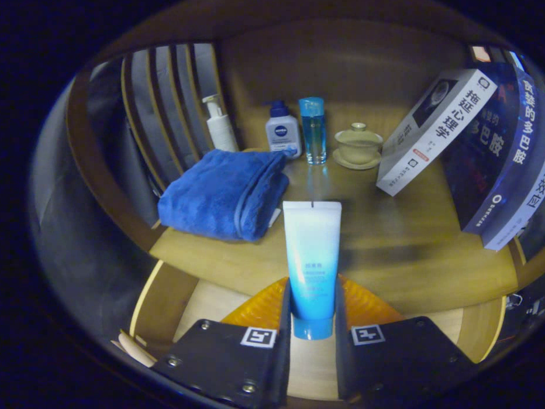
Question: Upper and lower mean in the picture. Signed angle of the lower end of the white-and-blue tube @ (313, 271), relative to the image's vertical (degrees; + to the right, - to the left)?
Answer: 0

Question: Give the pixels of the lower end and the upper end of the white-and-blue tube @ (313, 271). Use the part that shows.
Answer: (313, 339) and (314, 201)

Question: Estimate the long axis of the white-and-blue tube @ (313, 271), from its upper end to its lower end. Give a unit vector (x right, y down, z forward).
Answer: (-0.04, 0.99, -0.16)

